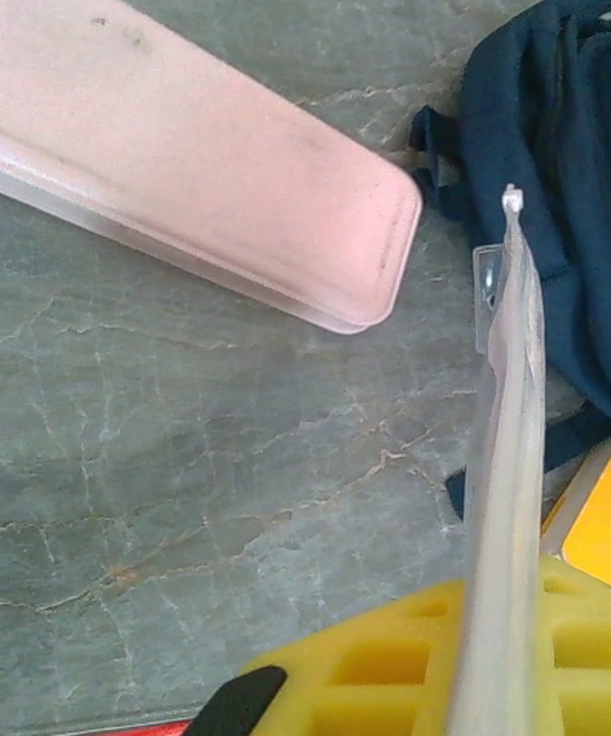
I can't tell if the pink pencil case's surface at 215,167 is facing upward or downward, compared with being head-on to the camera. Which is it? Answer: Up.
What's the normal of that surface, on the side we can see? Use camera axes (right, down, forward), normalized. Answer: [0.33, -0.15, -0.93]
